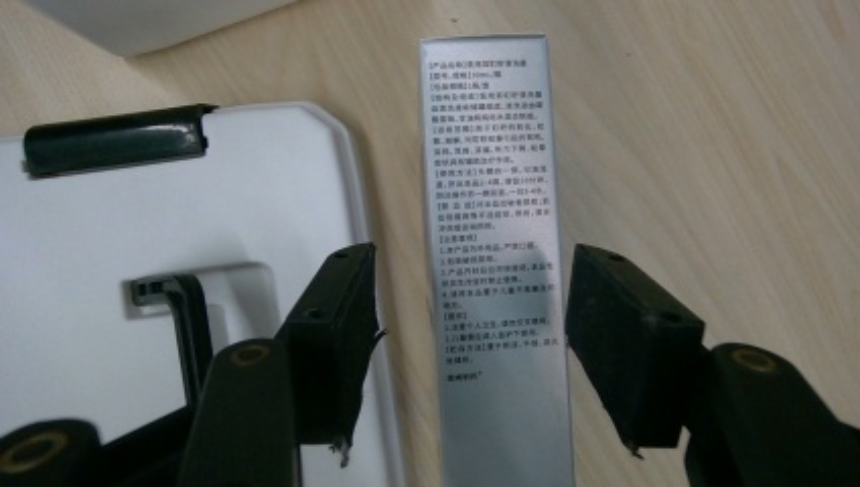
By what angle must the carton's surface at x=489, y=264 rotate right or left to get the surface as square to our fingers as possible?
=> turn it 3° left
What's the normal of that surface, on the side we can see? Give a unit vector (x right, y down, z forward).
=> [0.05, -0.02, -1.00]
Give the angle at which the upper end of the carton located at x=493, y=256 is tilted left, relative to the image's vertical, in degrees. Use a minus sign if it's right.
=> 2
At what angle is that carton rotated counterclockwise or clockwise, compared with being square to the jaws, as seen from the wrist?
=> 2° counterclockwise
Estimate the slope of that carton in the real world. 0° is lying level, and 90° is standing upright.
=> 1°
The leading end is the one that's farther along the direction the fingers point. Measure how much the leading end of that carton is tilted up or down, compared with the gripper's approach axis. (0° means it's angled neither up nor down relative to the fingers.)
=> 71° up
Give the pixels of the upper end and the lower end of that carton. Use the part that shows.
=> x=486, y=33 and x=500, y=486
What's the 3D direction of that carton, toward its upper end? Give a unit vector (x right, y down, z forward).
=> [-0.03, -1.00, 0.02]
